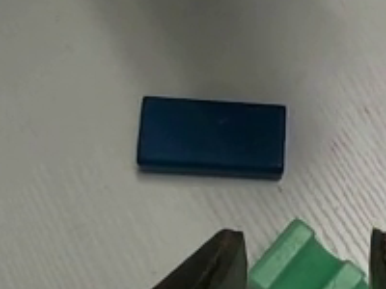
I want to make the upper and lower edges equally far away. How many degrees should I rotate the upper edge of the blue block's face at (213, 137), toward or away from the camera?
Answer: turn it 17 degrees toward the camera
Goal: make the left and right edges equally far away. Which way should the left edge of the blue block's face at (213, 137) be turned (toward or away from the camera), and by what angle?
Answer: turn it 2 degrees toward the camera
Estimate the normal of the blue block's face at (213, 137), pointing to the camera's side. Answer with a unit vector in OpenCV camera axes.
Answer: (-0.06, -0.29, -0.96)
